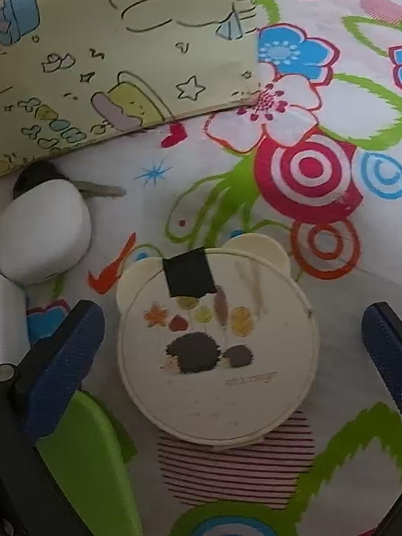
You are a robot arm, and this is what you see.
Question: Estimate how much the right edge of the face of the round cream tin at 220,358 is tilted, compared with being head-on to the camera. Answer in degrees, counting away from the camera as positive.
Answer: -6

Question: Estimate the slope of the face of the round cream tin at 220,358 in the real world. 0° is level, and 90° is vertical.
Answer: 2°

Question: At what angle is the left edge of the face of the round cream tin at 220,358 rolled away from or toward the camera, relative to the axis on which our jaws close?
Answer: Away from the camera by 4°

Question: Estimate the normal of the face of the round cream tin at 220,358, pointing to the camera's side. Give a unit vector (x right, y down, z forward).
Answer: [-0.16, -0.29, -0.94]

